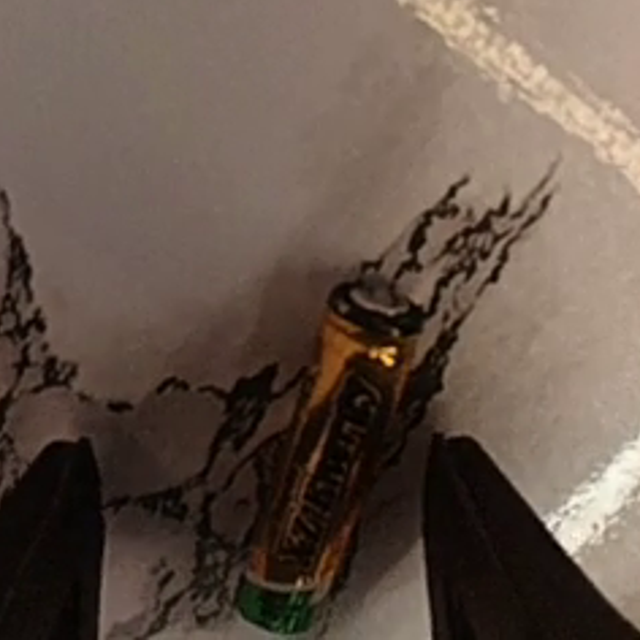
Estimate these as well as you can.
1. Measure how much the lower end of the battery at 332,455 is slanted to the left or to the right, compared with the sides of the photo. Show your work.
Ends: lower 269,631; upper 389,278
Result: 19° to the left
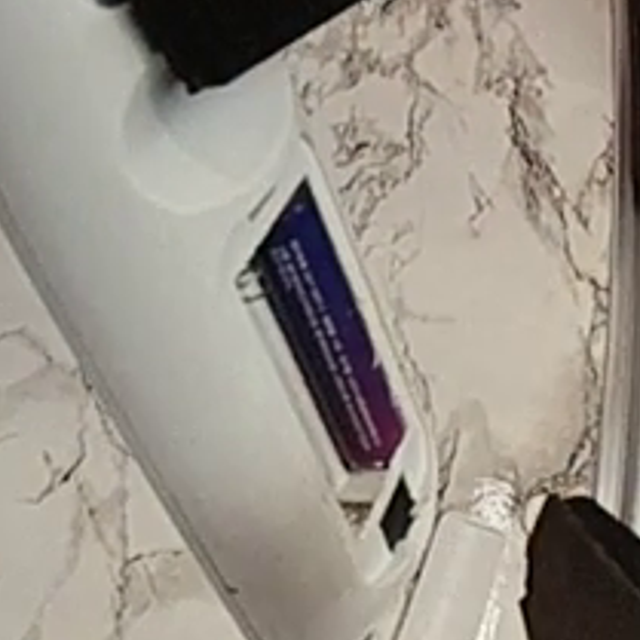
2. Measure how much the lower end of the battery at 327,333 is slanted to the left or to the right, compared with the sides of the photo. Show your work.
Ends: lower 379,470; upper 274,197
Result: 21° to the right
